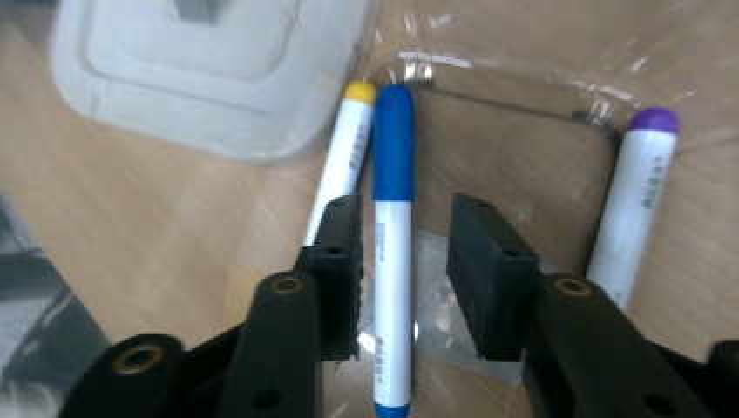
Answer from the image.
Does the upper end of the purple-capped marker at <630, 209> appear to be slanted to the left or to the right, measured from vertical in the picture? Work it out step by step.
Ends: upper <658, 108>; lower <603, 304>
Result: Right.
